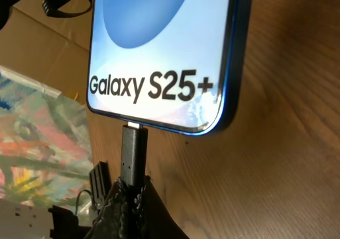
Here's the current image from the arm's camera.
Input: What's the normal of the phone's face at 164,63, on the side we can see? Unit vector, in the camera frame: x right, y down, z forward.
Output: (-0.63, -0.01, -0.77)
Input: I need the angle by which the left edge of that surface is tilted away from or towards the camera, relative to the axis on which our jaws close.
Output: away by 50 degrees
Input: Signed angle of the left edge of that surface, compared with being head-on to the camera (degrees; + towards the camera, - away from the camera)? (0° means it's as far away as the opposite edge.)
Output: -42
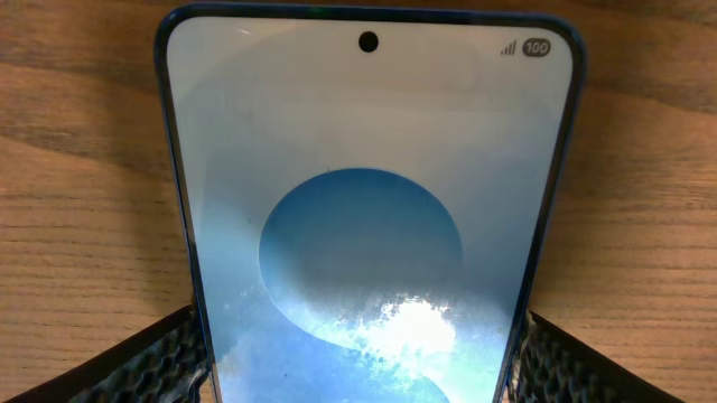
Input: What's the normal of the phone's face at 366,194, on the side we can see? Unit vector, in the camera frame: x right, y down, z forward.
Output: (-0.01, 0.37, -0.93)
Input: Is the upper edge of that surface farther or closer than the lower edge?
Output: closer
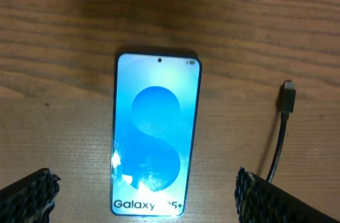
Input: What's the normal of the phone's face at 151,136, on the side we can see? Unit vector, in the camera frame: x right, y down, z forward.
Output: (0.16, 0.19, -0.97)
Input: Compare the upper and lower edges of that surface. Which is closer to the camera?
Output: upper
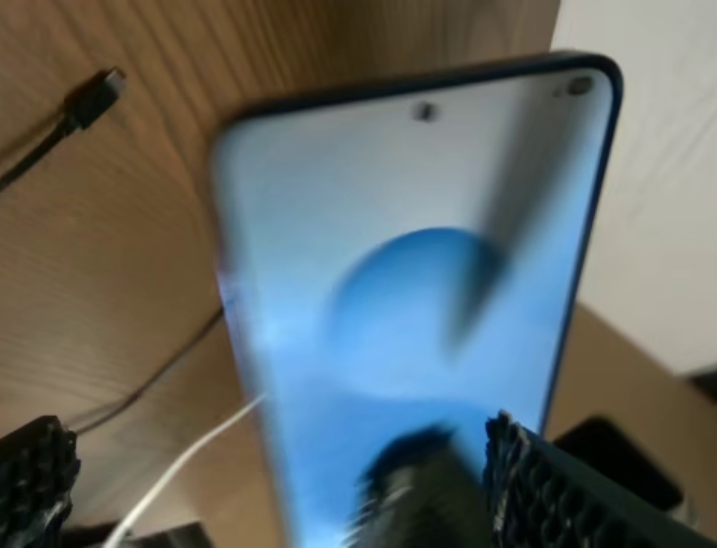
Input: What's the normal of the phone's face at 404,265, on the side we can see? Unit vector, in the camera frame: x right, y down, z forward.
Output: (0.31, 0.49, -0.81)
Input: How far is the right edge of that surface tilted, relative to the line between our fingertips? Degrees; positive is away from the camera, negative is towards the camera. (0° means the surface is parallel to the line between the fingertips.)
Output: 11
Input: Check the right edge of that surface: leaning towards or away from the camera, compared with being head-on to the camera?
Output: away
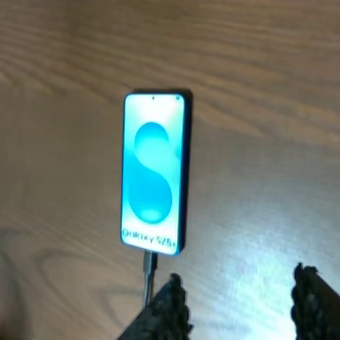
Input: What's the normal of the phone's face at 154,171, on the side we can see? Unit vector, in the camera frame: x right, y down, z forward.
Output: (-0.58, 0.06, -0.81)
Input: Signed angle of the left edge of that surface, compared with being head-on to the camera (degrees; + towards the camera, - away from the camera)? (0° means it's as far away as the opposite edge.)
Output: -38
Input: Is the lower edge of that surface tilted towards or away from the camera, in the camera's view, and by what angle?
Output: away by 5 degrees
